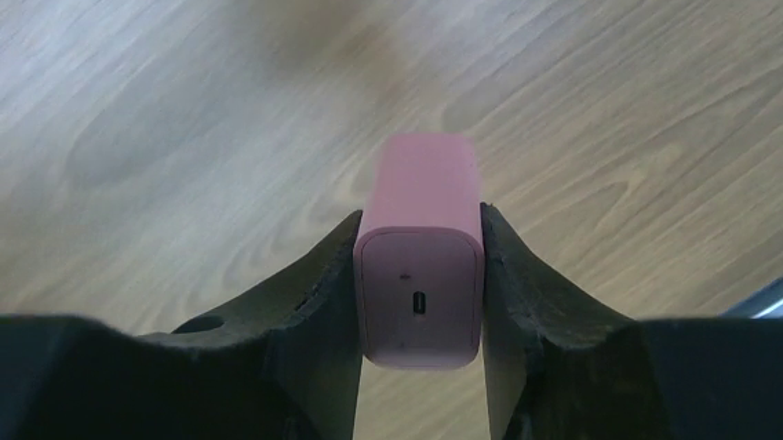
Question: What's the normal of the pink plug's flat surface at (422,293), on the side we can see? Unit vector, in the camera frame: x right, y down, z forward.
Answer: (-0.07, 0.47, -0.88)

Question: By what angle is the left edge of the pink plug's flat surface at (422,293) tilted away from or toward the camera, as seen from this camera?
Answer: 1 degree away

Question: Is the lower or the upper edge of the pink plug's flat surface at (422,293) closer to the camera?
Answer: upper

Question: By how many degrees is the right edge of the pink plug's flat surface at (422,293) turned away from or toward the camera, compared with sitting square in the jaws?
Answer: 1 degree away

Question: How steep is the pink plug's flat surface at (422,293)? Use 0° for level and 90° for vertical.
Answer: 13 degrees

